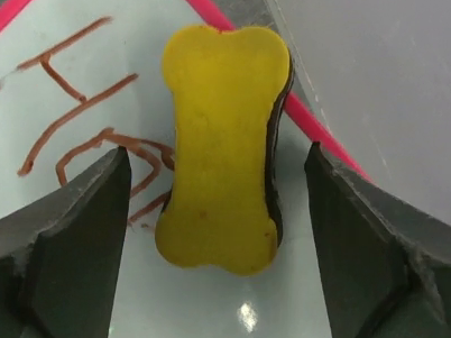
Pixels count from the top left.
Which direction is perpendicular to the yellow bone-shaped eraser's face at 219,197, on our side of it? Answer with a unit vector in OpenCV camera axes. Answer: (-0.10, 0.10, -0.99)
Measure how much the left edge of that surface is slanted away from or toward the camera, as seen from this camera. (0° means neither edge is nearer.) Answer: away from the camera by 6°
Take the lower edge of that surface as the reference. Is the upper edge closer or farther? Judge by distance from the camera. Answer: closer
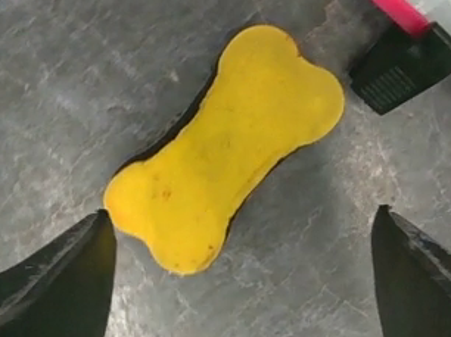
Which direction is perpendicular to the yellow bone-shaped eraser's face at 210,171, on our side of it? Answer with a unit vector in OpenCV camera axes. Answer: (-0.05, 0.15, -0.99)
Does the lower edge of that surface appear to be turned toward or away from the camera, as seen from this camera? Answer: away from the camera
